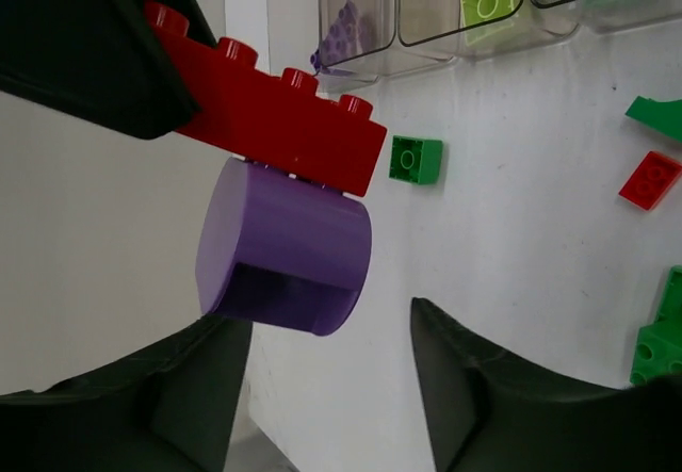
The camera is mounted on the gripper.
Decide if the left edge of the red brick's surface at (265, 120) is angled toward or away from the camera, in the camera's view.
Toward the camera.

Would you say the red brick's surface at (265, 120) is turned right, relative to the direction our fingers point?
Yes.

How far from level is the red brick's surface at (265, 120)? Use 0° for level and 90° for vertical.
72°.

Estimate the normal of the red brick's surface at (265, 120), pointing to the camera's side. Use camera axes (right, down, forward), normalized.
(0.33, 0.28, -0.90)

